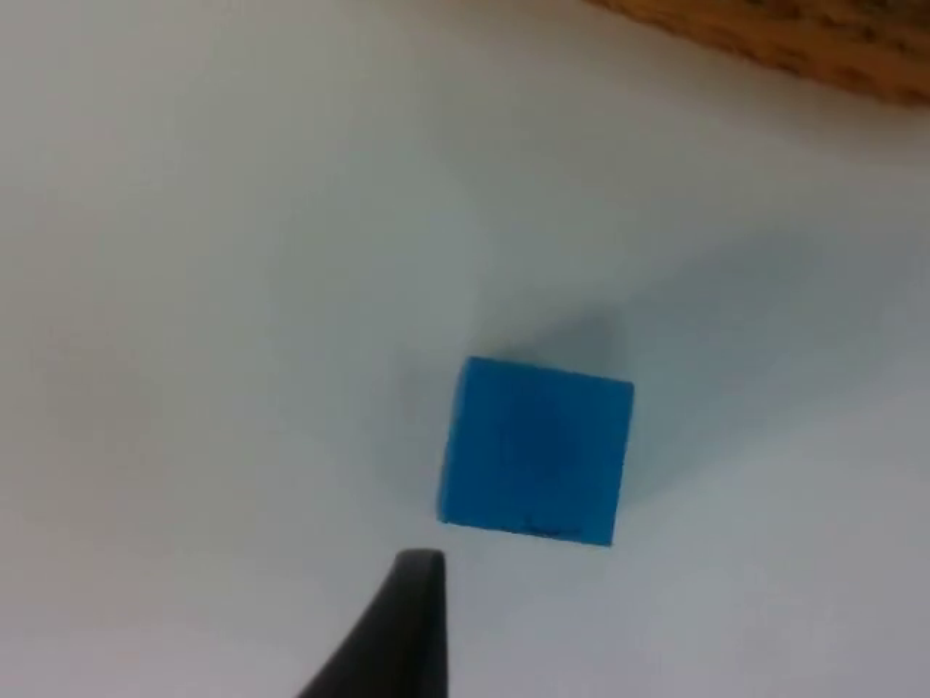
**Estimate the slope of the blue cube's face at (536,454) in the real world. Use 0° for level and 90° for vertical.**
1 deg

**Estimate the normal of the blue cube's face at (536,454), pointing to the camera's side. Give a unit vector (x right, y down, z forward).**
(0.05, -0.15, -0.99)

